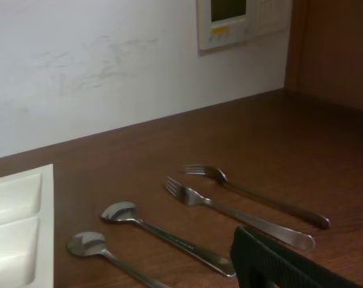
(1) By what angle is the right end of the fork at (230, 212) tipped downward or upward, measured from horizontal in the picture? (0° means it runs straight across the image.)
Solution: Downward by 22°.
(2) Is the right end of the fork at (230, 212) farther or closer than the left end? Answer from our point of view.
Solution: Closer.
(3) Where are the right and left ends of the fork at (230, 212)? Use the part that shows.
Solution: (314, 246) and (164, 185)
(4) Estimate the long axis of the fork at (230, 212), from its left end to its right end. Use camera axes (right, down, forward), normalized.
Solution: x=0.84, y=0.22, z=-0.49
